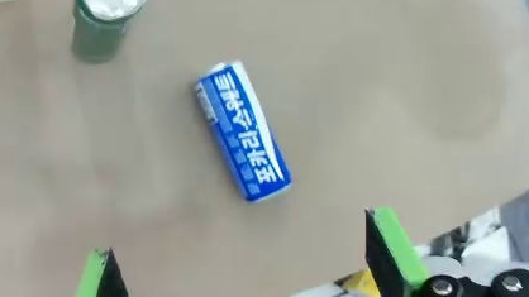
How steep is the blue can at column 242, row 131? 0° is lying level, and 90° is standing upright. 2°
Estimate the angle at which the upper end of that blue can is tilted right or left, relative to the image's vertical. 22° left
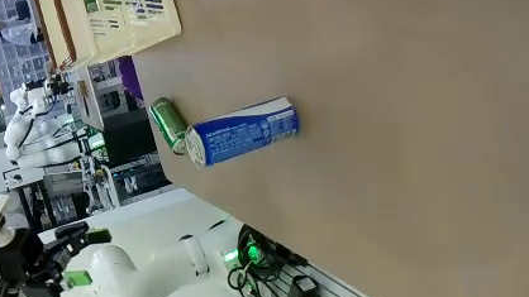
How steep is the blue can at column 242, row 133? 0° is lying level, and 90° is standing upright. 84°
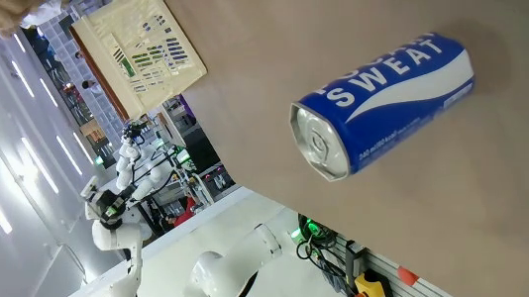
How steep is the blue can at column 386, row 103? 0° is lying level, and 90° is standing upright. 87°
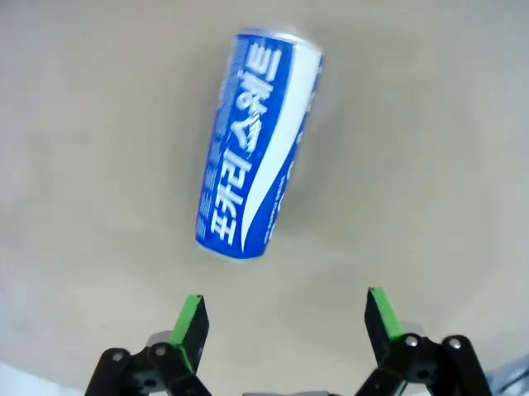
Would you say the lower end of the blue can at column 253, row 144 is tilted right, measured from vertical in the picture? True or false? false
